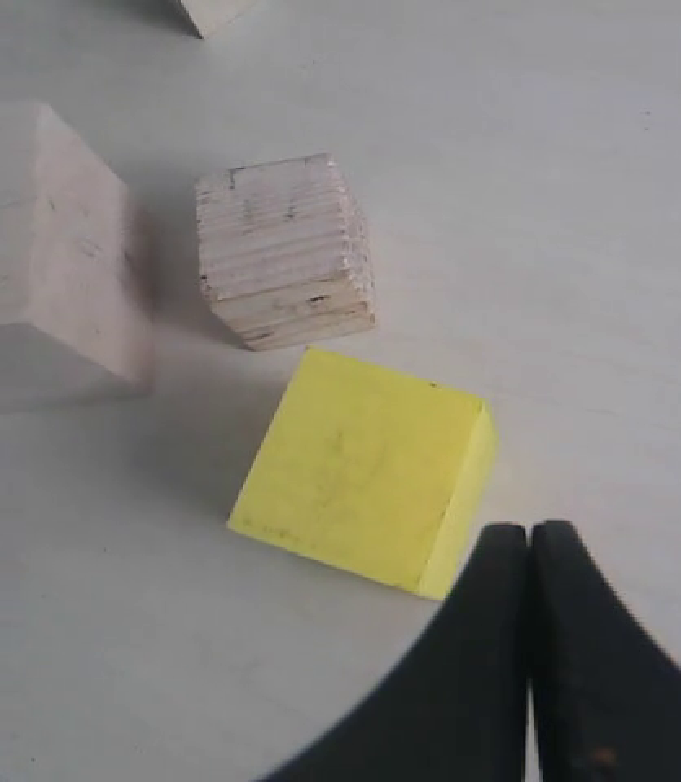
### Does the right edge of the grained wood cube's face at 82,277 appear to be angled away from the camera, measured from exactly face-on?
Yes.

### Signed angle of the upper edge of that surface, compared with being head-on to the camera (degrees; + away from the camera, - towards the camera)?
-8

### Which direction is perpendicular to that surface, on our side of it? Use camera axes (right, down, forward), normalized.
[0.95, 0.11, -0.28]

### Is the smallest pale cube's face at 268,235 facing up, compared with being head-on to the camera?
Yes.

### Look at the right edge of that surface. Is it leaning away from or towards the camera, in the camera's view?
Towards.

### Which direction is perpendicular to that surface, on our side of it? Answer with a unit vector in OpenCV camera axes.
[-0.25, -0.29, -0.92]

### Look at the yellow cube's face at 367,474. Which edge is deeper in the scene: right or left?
Left.

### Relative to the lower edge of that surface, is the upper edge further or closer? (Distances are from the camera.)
Further.

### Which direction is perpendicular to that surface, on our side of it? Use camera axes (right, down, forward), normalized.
[-0.25, -0.30, -0.92]

